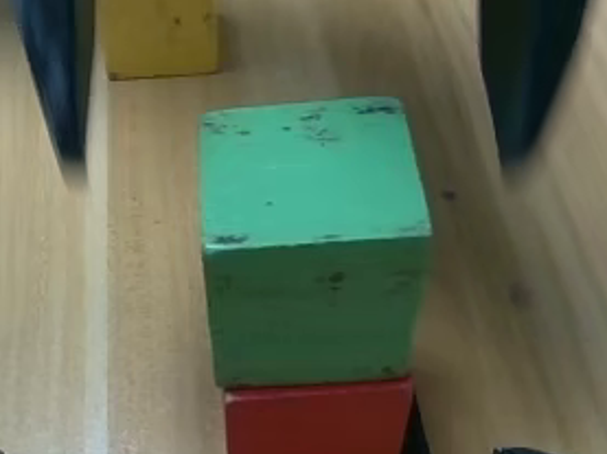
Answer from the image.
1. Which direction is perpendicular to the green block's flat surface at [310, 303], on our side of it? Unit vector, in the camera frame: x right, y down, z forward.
(0.12, 0.65, -0.75)
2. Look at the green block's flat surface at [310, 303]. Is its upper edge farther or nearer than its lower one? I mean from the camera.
nearer
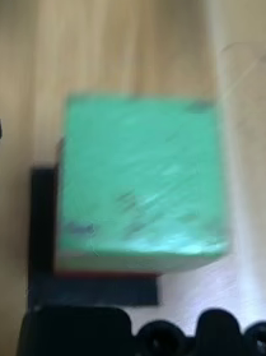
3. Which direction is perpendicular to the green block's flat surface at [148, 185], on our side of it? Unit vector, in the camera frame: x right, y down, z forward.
(0.11, -0.31, -0.94)
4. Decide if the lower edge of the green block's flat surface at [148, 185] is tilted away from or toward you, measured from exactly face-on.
toward
